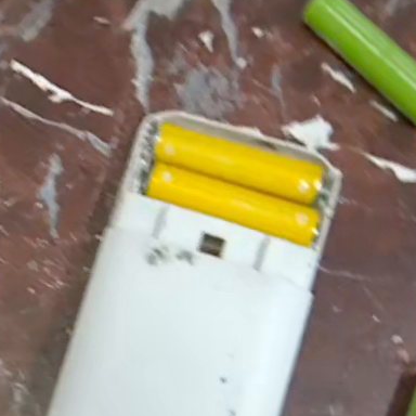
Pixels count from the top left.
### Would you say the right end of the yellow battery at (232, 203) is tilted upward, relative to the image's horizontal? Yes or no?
no

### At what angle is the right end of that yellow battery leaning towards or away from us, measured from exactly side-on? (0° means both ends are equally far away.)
away from us by 3°

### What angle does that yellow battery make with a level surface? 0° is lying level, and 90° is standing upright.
0°

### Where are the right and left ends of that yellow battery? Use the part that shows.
(318, 229) and (150, 177)

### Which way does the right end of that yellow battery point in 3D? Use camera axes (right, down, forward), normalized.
x=0.95, y=0.30, z=0.03

